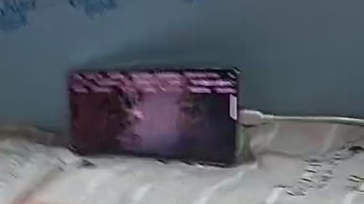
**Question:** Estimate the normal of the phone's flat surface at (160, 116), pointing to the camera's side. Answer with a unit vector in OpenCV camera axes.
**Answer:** [-0.47, 0.02, -0.88]

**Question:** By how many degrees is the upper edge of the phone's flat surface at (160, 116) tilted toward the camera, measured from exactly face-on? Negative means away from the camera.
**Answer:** 3

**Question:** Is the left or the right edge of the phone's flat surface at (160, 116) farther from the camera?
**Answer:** the left edge

